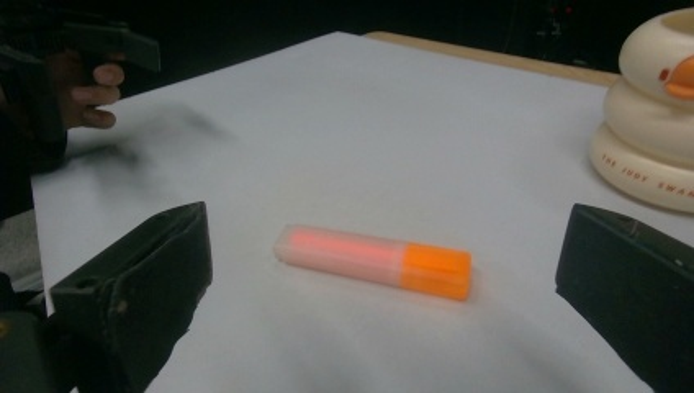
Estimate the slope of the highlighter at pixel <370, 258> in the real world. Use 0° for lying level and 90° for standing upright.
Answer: 1 degree
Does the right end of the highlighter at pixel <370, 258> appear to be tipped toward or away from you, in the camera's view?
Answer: toward me
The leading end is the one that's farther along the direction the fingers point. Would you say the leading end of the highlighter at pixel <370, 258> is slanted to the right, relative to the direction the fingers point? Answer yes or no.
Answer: no
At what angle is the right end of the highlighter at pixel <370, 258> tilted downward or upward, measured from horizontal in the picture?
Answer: 12 degrees downward
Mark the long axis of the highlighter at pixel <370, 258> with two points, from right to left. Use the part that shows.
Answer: <470, 280> and <275, 238>
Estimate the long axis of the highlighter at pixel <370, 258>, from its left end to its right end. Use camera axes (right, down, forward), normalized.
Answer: x=0.92, y=0.14, z=-0.36
